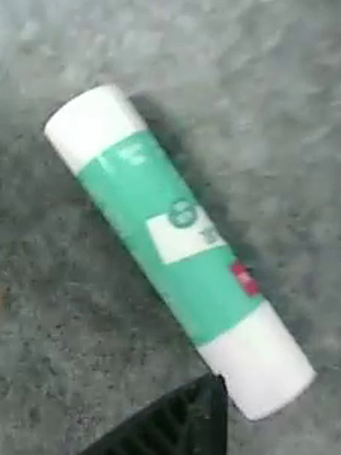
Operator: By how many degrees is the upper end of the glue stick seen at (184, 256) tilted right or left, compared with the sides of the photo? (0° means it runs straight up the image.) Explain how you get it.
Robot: Ends: upper (72, 98); lower (288, 404)
Result: 35° left
